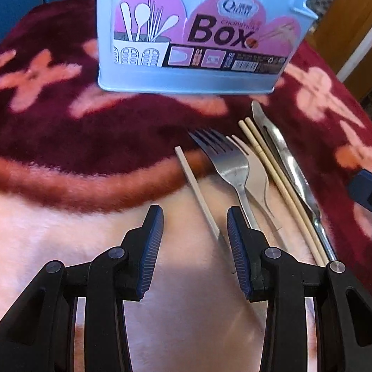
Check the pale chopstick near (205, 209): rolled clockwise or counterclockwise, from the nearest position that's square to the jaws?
Counterclockwise.
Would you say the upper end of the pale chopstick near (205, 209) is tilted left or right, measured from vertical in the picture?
Left.
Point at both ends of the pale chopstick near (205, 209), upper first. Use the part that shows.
(176, 146) and (236, 271)
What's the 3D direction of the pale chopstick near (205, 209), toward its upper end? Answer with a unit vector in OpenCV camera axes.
(-0.40, -0.88, 0.24)
